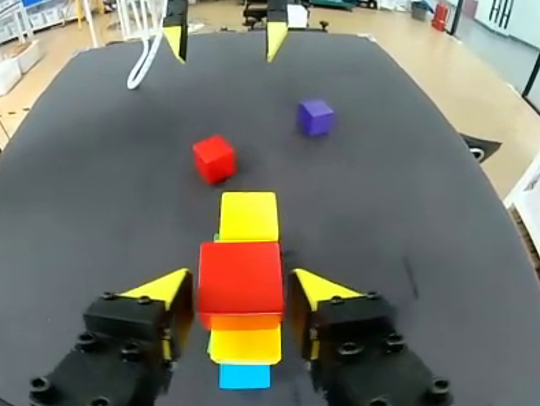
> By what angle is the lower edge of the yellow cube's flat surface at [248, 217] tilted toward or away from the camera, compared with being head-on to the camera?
33 degrees toward
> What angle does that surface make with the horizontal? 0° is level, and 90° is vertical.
1 degree
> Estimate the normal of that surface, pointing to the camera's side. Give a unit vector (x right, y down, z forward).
(0.05, -0.58, -0.81)
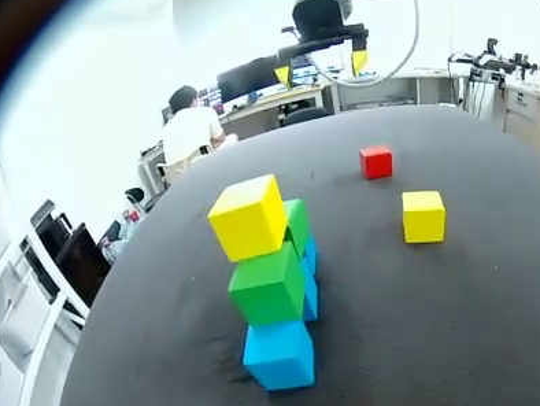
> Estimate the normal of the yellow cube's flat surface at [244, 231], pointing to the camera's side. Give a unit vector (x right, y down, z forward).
(-0.16, 0.46, -0.87)
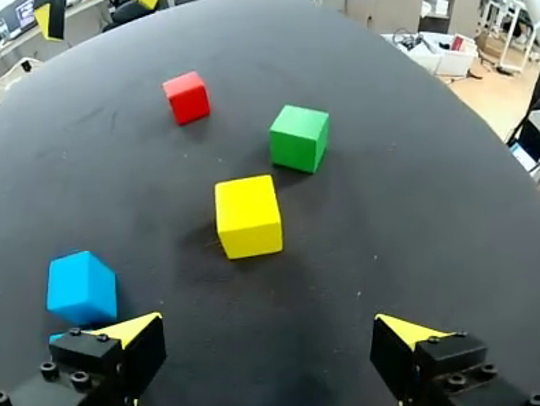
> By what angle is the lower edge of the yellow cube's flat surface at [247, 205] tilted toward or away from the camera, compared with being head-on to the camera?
35 degrees toward
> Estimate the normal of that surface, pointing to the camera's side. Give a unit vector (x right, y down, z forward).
(-0.07, -0.57, -0.82)
